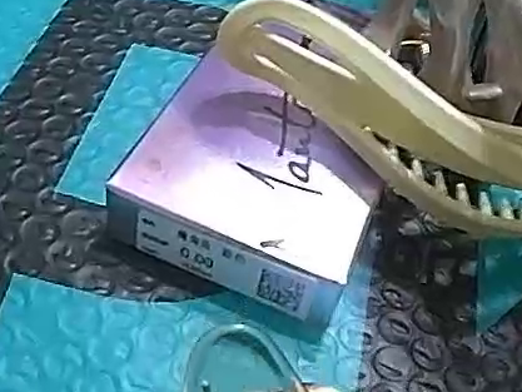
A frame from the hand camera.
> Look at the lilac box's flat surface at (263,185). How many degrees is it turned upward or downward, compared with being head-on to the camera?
40 deg upward
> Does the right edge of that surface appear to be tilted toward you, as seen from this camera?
no
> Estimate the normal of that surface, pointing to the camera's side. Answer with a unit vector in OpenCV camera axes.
x=0.16, y=-0.62, z=-0.77
